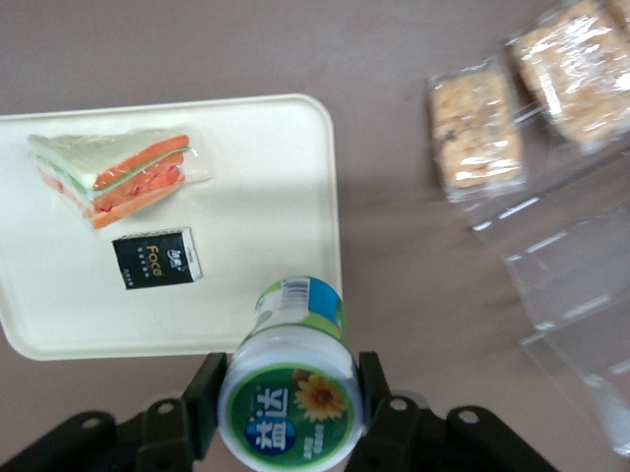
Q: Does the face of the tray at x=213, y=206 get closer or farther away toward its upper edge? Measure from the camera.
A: Closer
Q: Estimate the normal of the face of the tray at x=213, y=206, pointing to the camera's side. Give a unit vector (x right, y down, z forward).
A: (-0.04, 0.28, -0.96)
